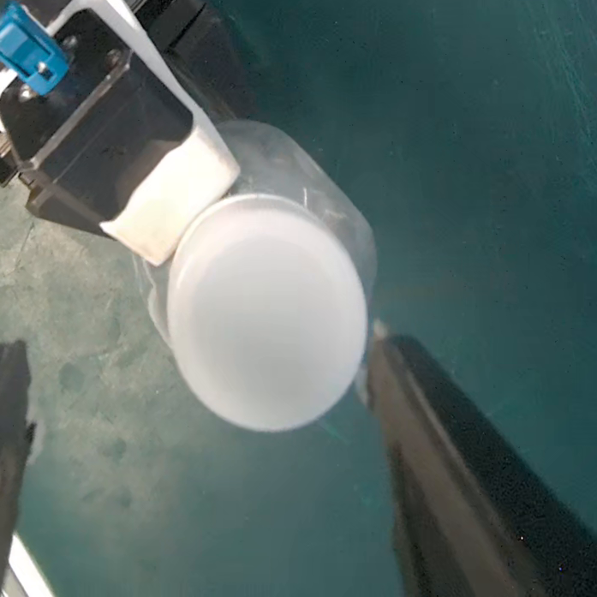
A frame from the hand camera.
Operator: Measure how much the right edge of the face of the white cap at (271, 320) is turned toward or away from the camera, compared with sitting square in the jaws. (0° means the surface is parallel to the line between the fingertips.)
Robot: toward by 4°
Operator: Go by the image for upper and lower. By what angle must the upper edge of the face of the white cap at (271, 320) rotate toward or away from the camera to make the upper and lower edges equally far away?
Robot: turn it away from the camera by 18°
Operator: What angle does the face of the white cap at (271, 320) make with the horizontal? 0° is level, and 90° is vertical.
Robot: 1°
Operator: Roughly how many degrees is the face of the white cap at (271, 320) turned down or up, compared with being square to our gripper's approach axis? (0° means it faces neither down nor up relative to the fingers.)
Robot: up by 32°
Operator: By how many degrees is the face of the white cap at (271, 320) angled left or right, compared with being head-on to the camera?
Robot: right by 4°
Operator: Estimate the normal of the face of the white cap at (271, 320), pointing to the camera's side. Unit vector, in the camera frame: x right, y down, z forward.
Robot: [0.11, 0.27, -0.96]
